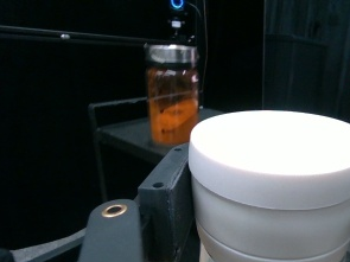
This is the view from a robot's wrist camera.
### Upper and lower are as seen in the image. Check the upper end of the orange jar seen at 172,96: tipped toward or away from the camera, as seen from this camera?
Toward.

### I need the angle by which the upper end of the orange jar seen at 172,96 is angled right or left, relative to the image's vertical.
Left by 4°.

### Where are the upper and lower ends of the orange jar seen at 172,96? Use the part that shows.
168,44 and 176,146

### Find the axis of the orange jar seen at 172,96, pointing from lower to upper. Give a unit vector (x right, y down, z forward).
(-0.06, -0.96, -0.29)

